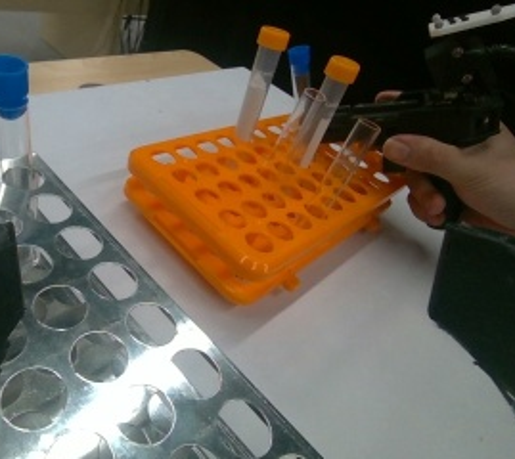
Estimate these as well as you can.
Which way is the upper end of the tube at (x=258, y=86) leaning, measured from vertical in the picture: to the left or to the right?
to the right
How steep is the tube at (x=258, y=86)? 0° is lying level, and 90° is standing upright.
84 degrees
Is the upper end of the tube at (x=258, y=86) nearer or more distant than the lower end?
nearer
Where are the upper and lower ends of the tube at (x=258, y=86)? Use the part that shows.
(x=276, y=28) and (x=241, y=139)
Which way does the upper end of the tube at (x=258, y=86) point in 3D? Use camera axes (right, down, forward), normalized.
[0.30, -0.78, -0.54]
